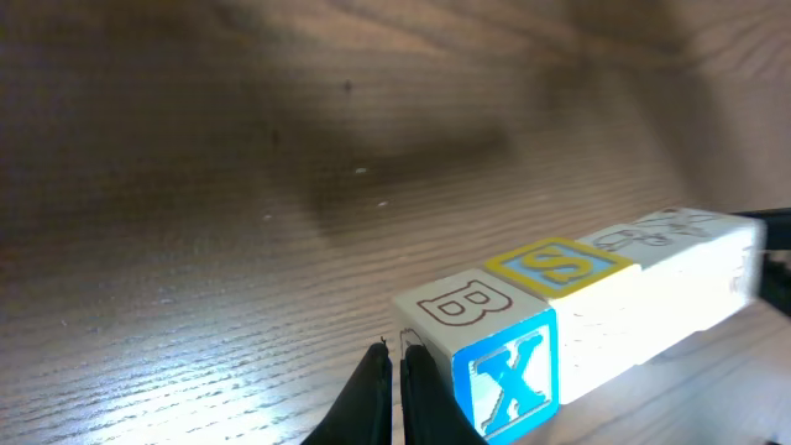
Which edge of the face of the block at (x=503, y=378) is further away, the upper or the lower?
lower

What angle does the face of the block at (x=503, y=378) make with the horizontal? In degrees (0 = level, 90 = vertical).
10 degrees

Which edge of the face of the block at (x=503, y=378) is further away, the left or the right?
right

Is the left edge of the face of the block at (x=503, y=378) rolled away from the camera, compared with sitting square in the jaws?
no

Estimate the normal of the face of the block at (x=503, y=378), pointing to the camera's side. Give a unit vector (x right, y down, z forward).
[0.44, 0.16, -0.88]

